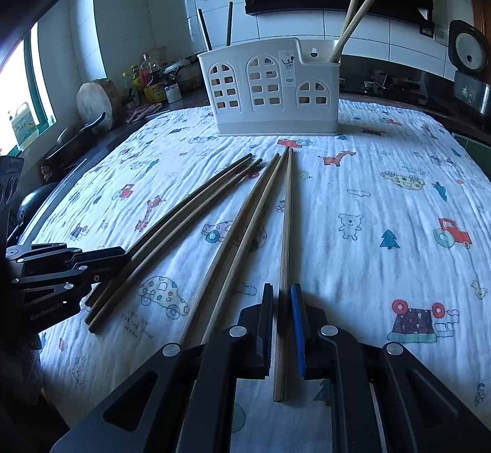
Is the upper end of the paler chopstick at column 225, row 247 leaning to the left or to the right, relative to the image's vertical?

to the right

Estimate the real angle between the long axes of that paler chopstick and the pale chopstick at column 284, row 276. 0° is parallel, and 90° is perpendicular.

12°

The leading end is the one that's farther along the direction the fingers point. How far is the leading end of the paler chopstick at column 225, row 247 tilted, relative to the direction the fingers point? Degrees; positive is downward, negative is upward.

-36

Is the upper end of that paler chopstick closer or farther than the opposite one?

farther

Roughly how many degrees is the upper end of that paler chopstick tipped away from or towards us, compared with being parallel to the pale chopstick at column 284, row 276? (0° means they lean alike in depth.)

towards us by 3°

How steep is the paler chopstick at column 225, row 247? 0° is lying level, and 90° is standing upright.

0°

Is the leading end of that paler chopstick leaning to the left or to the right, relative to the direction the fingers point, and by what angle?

to the right by 19°

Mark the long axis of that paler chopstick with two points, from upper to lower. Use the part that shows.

column 277, row 154 and column 180, row 343

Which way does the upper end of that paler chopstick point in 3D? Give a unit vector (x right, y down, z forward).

(0.36, -0.72, 0.60)

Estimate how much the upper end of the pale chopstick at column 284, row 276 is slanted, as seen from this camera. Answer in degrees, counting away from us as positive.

41

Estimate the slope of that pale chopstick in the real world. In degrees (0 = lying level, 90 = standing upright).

2°

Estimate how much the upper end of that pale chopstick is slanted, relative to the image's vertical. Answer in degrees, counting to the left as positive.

-3

